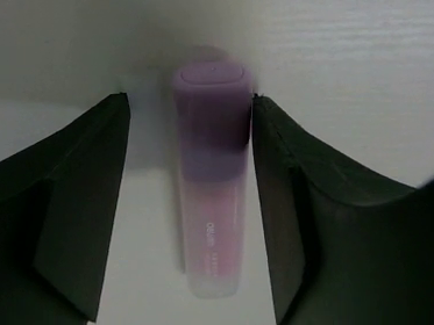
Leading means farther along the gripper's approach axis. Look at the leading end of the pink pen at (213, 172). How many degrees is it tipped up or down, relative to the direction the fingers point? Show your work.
Ends: upper (213, 60); lower (214, 297)
Axis, lower to upper (right, down, forward): x=0.00, y=-0.66, z=-0.75
Fingers: x=-0.02, y=-0.90, z=0.44
Result: up by 74°

